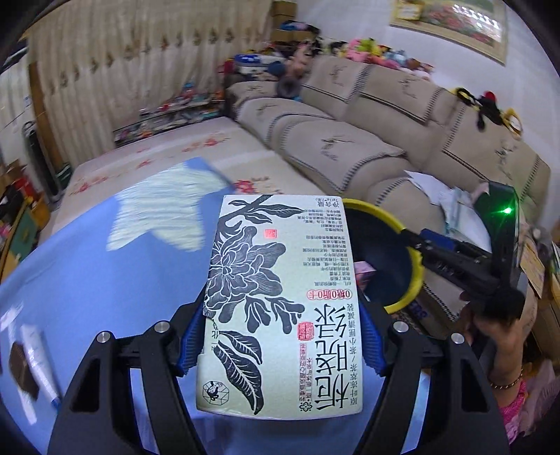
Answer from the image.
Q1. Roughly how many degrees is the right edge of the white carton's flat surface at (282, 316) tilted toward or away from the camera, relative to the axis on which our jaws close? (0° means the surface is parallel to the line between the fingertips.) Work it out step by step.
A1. Normal (right, down, forward): (-0.03, -0.59, -0.81)
Line between the fingertips: (1.00, 0.01, 0.02)
Result: 3 degrees toward

